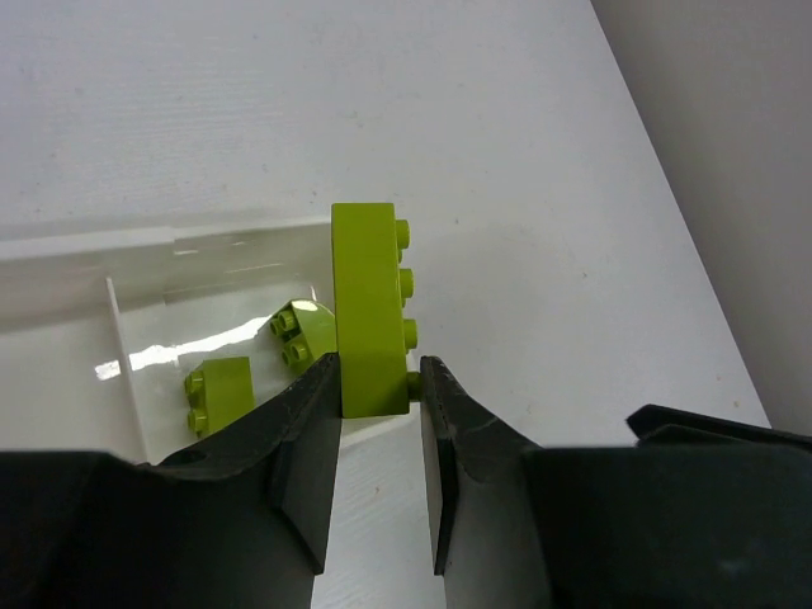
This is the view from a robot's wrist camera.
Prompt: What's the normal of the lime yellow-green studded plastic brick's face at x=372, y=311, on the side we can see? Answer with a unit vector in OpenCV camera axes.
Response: x=0.08, y=-0.17, z=-0.98

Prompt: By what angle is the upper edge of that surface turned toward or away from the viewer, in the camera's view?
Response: Away by 9 deg

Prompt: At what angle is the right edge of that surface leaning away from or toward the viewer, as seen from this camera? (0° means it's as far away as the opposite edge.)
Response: Away by 1 deg

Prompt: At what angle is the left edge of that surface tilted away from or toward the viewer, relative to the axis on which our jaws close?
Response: Toward by 5 deg

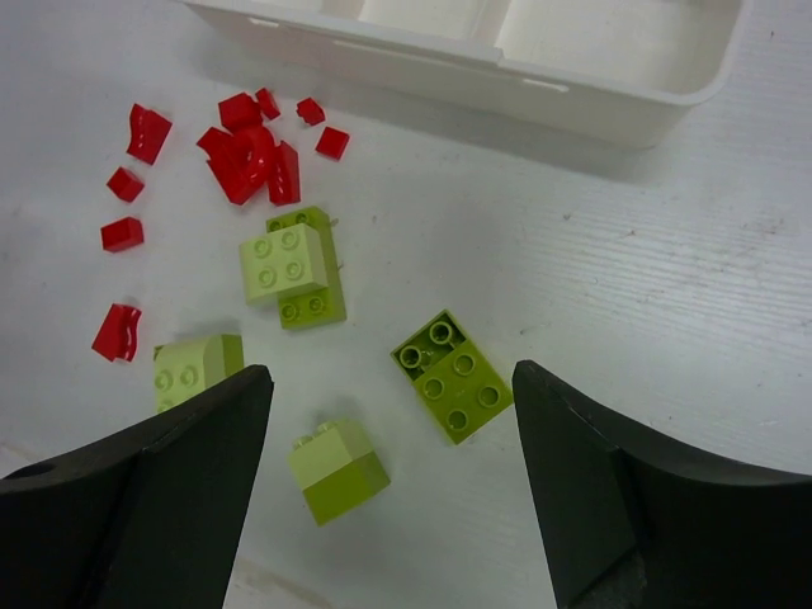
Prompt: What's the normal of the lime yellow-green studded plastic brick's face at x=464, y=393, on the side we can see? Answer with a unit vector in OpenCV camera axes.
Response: x=-0.27, y=-0.14, z=-0.95

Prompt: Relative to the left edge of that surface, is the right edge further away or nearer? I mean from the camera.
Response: Nearer

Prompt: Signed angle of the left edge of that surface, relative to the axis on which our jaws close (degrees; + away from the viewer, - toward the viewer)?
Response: 15

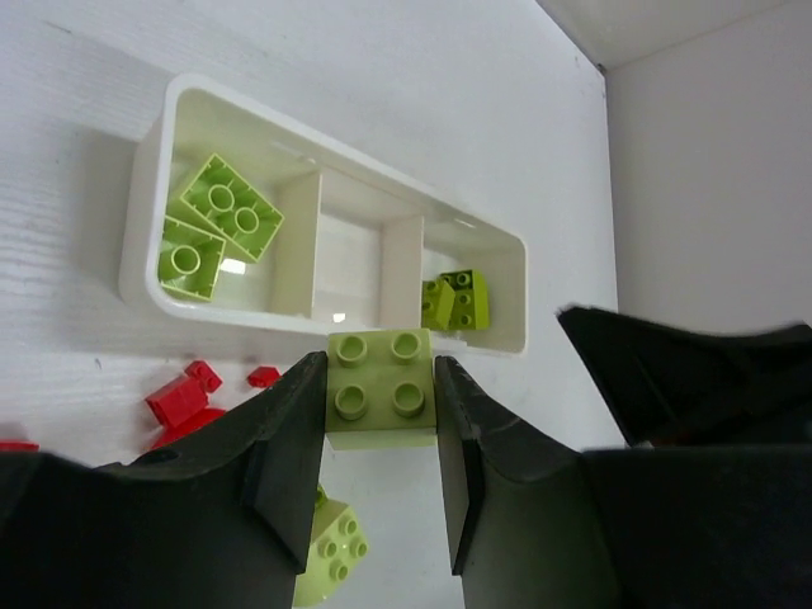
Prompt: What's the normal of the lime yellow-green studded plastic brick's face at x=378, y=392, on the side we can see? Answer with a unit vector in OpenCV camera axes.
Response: x=0.02, y=-0.52, z=-0.85

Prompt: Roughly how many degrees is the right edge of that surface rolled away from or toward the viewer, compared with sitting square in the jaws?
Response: Away by 2 deg

